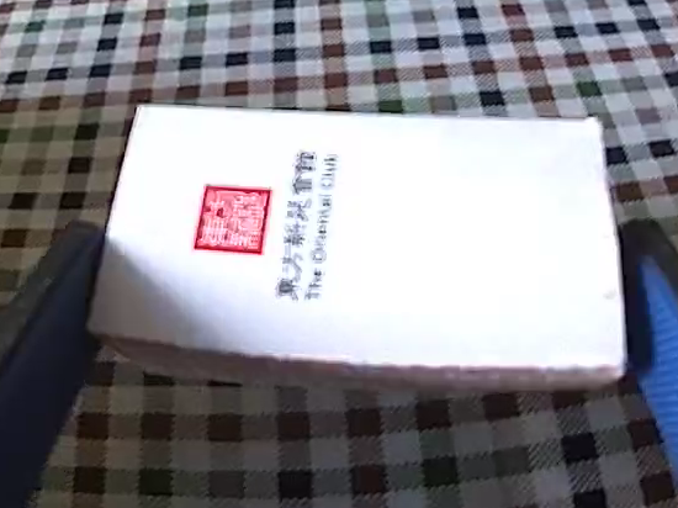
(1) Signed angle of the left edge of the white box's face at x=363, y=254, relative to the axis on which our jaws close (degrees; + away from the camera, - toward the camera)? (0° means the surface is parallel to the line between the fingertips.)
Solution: 6
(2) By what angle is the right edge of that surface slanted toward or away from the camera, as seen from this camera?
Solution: toward by 5°
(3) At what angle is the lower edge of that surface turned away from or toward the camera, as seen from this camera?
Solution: toward by 21°
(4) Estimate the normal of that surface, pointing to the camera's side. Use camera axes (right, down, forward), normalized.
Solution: [-0.11, -0.36, -0.93]
